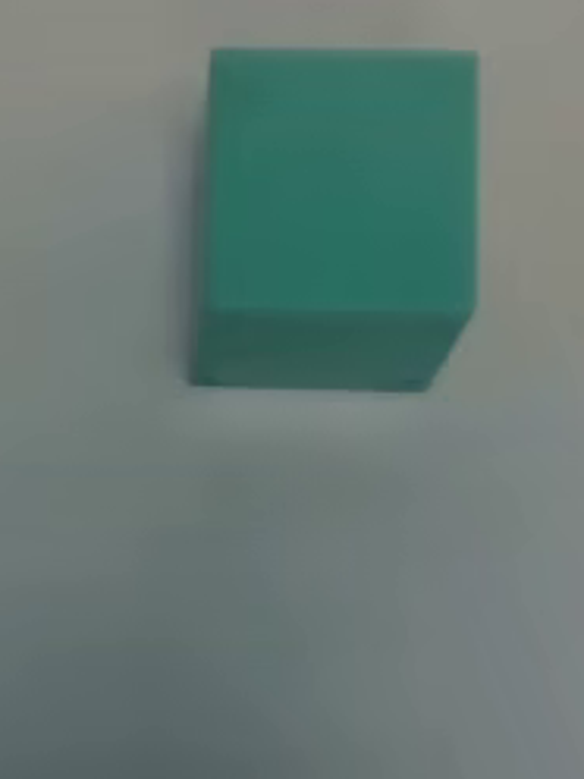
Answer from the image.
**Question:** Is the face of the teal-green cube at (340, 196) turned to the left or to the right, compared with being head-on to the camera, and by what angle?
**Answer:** To the right by 6°

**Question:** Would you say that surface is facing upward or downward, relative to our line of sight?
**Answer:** Upward

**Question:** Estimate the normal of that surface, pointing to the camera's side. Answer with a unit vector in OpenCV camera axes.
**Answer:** x=0.08, y=-0.33, z=-0.94

